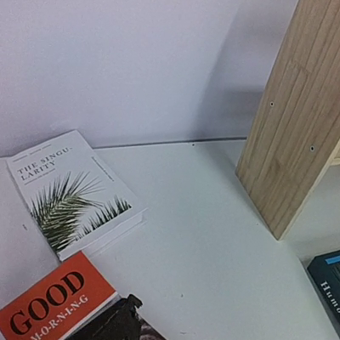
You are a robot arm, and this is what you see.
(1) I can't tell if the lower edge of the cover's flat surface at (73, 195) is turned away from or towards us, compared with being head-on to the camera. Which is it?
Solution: Towards
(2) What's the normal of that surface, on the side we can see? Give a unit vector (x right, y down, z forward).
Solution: (0.10, -0.72, -0.69)
